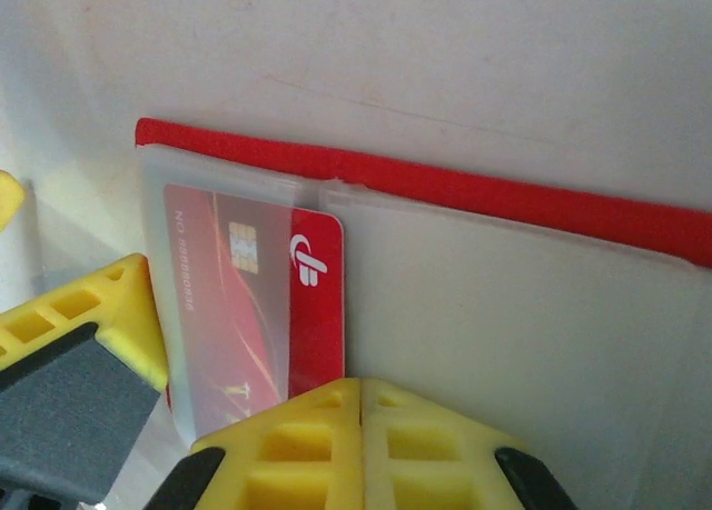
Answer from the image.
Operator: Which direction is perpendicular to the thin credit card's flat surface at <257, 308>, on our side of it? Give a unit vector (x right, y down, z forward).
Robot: [-0.54, 0.27, -0.79]
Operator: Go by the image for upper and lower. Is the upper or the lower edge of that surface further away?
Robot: Lower
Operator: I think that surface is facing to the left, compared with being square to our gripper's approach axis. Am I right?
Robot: Yes
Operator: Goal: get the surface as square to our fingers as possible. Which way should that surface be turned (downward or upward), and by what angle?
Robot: Turn it 9° down
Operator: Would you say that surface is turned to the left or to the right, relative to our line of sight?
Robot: Left
